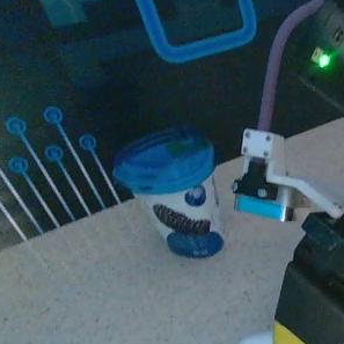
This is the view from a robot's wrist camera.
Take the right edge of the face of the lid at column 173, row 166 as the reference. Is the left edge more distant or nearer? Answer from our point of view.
More distant
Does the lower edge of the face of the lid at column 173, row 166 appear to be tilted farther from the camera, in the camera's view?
No
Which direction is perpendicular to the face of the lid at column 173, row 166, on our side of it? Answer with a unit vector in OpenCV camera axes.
[-0.25, -0.84, -0.49]
